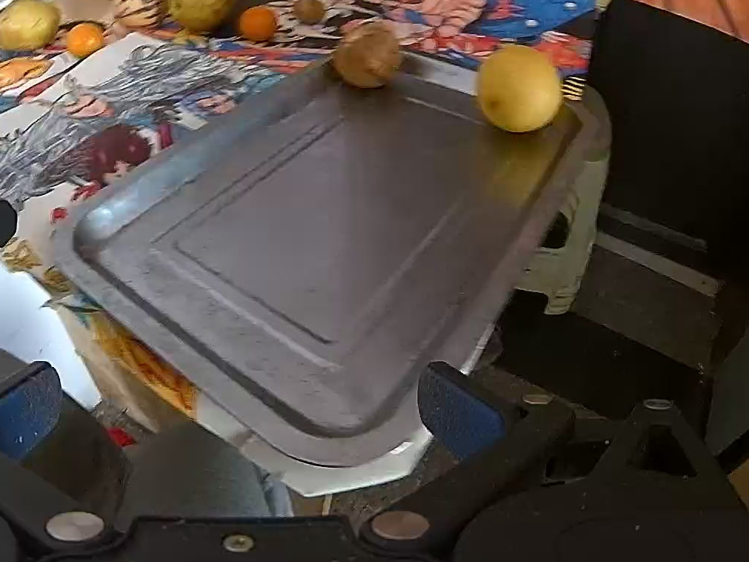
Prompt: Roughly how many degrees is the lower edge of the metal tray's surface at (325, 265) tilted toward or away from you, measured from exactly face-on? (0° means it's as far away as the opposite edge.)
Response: 43 degrees toward.

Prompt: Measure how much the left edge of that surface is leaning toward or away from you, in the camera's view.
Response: 0 degrees.

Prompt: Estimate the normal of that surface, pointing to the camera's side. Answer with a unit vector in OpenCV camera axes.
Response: [0.06, -0.66, -0.75]

